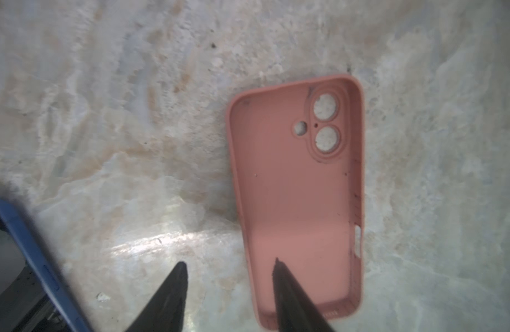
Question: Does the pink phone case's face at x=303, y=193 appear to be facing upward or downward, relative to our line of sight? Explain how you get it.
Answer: Normal (right, down, forward): x=0.16, y=0.22, z=-0.96
Result: down

